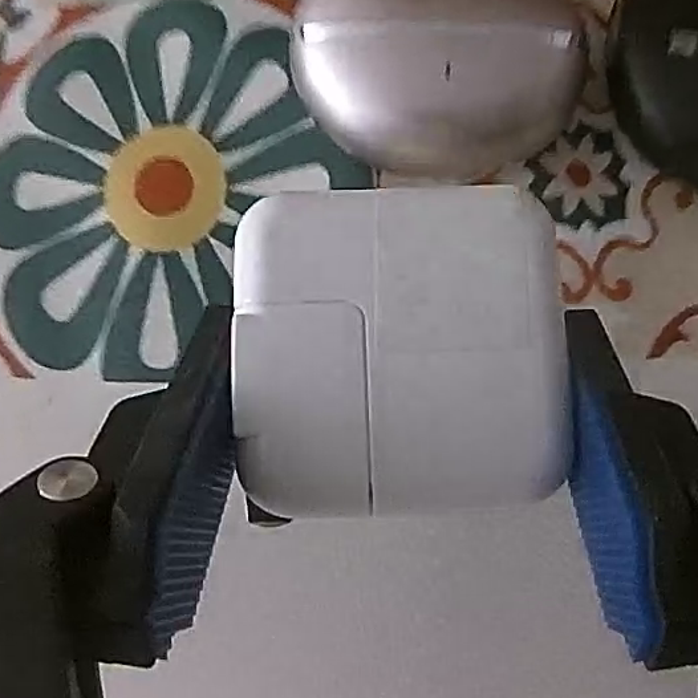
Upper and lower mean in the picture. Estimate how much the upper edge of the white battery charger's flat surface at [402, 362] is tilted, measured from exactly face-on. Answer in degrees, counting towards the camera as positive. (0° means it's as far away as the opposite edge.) -6
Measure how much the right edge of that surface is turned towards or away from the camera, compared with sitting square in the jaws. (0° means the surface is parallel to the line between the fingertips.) towards by 1 degree
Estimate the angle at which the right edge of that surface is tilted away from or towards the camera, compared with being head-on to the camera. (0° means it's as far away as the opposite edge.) 0 degrees
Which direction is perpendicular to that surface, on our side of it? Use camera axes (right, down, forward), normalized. x=-0.07, y=-0.12, z=-0.99
